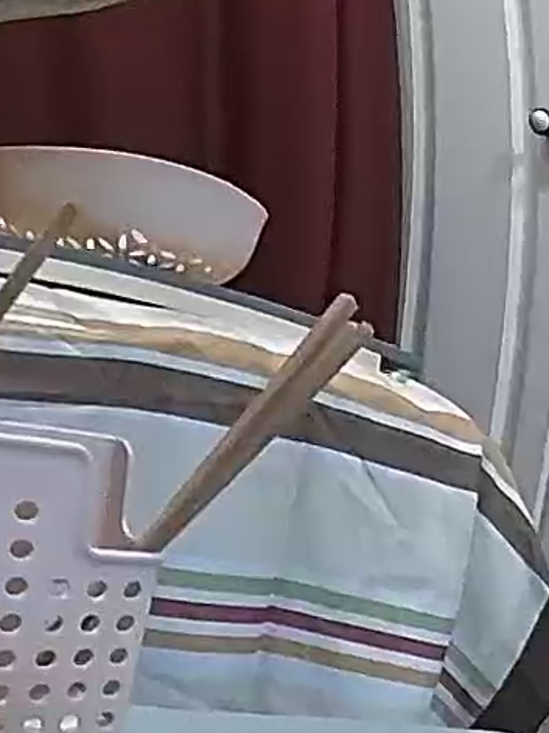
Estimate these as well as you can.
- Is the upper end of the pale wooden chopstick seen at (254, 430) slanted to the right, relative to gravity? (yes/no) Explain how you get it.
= Ends: upper (363, 308); lower (141, 552)
Axis, lower to upper (right, down, forward): x=0.68, y=-0.73, z=0.11
Up: x=0.18, y=-0.98, z=0.04
Result: Yes.
